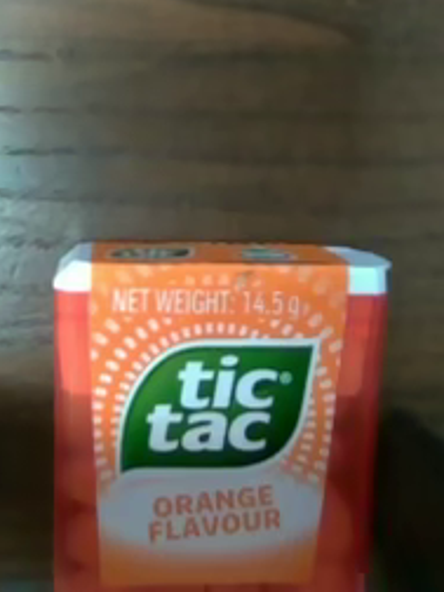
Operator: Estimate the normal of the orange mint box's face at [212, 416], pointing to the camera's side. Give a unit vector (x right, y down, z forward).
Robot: [0.16, 0.19, -0.97]
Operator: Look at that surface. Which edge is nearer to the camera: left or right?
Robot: the left edge
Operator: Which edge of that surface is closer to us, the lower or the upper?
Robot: the upper edge
